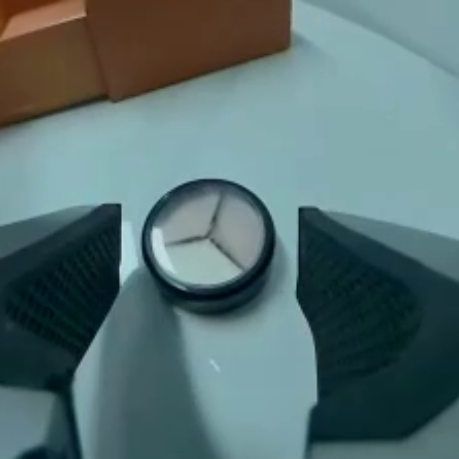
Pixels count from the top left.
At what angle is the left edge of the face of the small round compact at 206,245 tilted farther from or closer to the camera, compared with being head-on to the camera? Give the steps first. Normal (right, down, forward): x=-0.02, y=-0.45, z=-0.89
Result: 4° farther
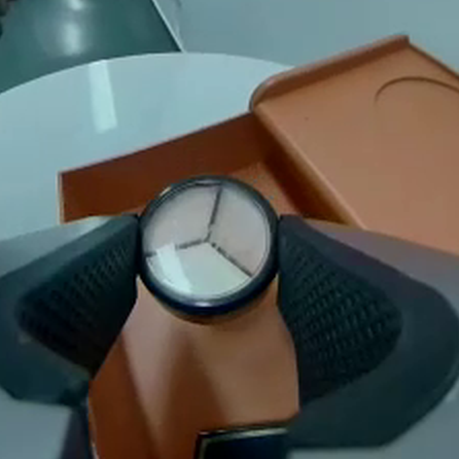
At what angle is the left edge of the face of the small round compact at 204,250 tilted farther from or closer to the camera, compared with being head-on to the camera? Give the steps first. Normal (right, down, forward): x=0.01, y=-0.23, z=-0.97
Result: 3° farther
